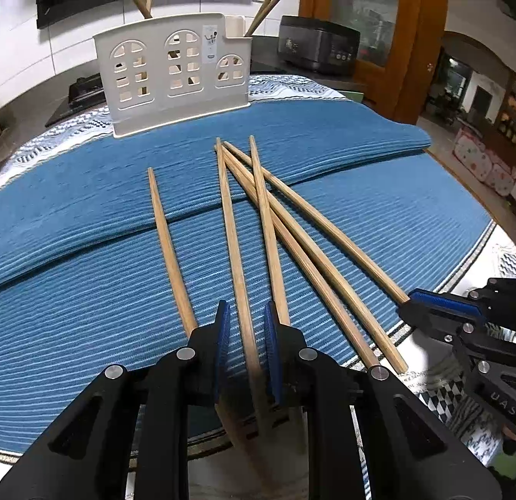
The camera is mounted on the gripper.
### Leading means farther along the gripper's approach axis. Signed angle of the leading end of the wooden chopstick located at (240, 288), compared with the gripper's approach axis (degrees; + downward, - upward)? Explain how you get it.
Ends: upper (217, 137); lower (267, 437)
Axis, lower to upper (right, down, forward): [-0.19, -0.82, 0.54]
Fingers: [-0.05, -0.27, 0.96]
Result: -41

